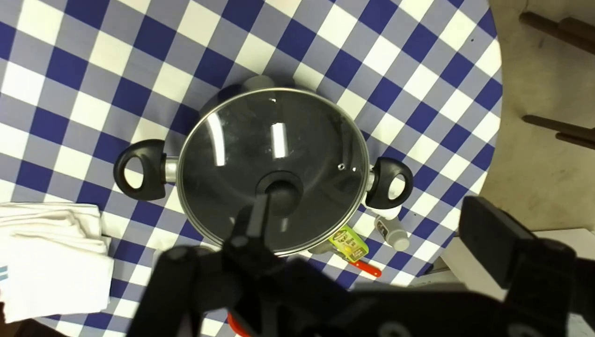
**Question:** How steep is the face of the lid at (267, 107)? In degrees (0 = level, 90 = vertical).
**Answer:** 3°

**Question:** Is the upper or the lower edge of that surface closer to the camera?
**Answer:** the upper edge

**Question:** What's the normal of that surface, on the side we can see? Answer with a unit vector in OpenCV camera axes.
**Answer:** (0.17, 0.50, -0.85)

